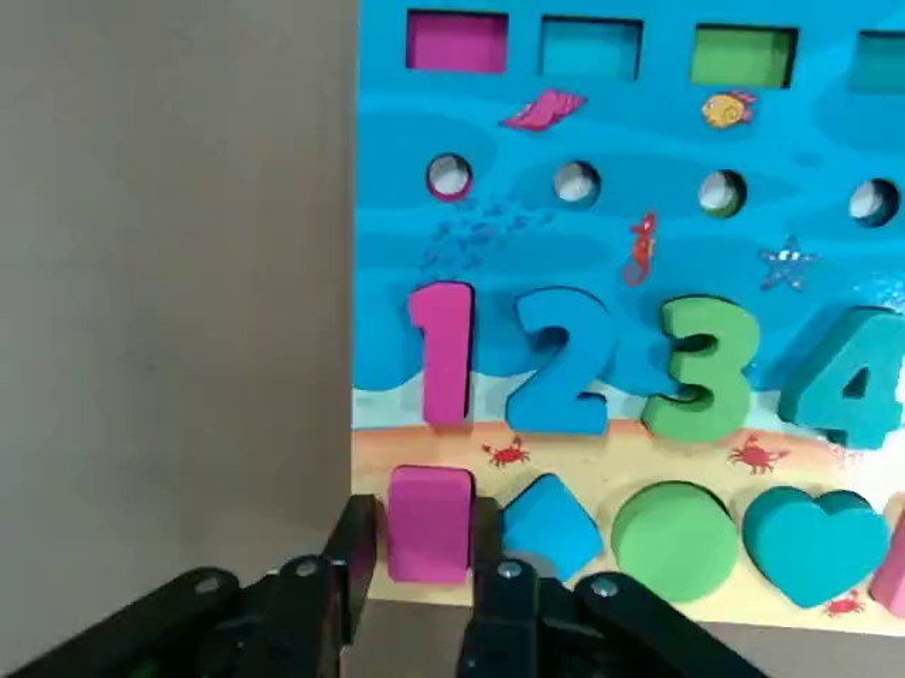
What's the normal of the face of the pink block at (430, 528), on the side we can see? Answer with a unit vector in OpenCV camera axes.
x=-0.02, y=0.14, z=-0.99
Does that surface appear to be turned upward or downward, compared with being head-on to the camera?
down
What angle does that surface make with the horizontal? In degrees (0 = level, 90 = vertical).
4 degrees
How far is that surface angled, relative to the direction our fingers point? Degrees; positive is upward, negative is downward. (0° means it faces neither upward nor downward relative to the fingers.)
-2
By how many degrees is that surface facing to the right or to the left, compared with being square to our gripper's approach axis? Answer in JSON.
{"direction": "none", "degrees": 0}
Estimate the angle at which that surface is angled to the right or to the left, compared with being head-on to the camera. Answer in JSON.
{"direction": "left", "degrees": 4}
